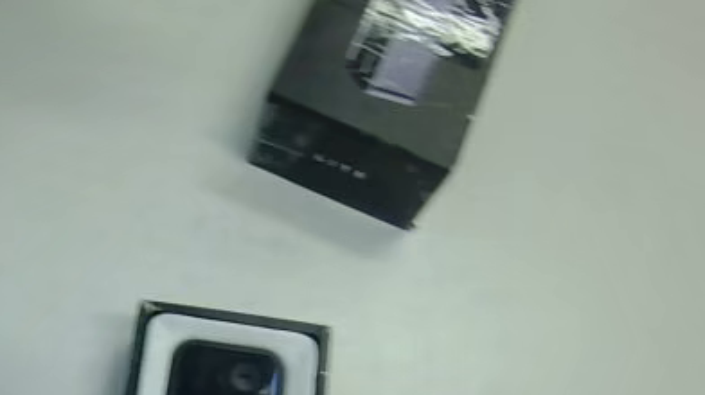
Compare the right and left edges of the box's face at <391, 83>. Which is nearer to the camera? Left
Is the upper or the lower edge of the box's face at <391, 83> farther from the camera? Upper
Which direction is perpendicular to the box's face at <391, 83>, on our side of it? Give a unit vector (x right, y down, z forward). x=0.34, y=-0.55, z=-0.76
